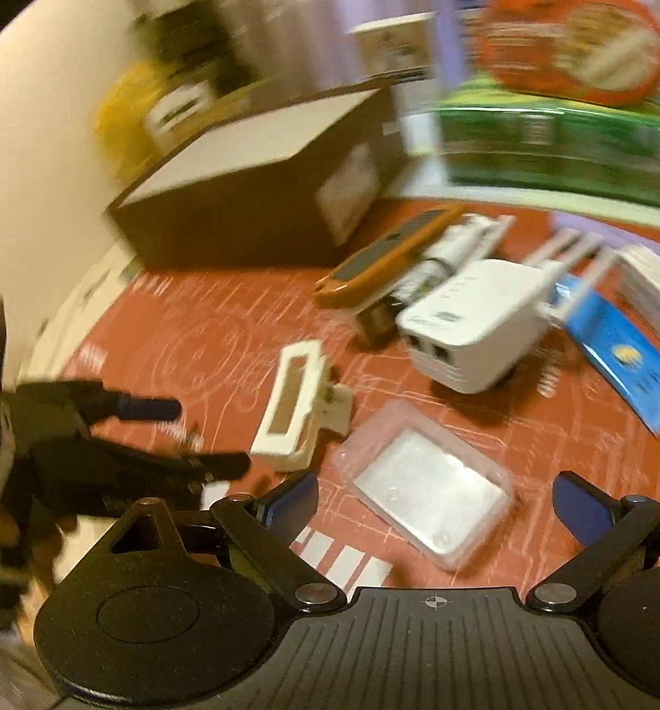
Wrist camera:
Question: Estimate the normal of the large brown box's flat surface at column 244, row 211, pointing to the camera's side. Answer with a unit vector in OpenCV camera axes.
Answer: x=-0.37, y=0.78, z=-0.51

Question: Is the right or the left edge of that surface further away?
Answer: The left edge

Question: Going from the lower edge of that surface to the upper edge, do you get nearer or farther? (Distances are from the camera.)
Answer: Nearer

